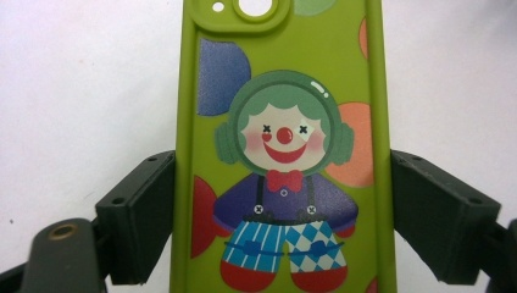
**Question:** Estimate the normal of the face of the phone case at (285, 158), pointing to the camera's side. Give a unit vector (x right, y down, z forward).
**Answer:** x=0.00, y=-0.10, z=-0.99

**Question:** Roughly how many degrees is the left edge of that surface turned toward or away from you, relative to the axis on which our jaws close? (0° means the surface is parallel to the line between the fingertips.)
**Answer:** 0°

